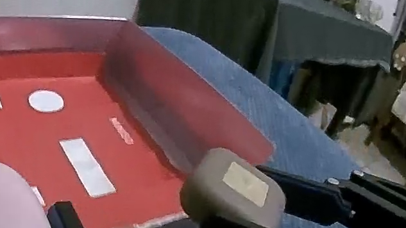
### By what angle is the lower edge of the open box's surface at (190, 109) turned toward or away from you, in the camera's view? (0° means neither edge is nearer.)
Away from me by 4°

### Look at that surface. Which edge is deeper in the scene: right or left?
The left edge

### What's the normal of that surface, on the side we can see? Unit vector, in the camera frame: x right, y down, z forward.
[-0.70, 0.06, -0.71]

